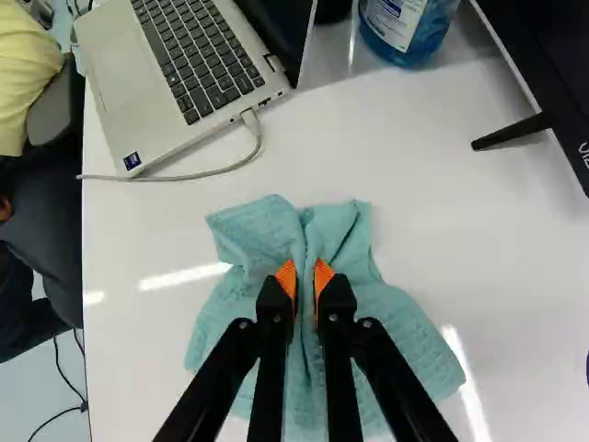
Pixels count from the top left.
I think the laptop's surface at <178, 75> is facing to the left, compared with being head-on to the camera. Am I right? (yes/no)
Yes.
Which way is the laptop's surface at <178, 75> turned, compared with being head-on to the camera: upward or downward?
Up.
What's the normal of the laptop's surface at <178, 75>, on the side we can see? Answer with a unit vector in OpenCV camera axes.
[-0.13, -0.25, -0.96]
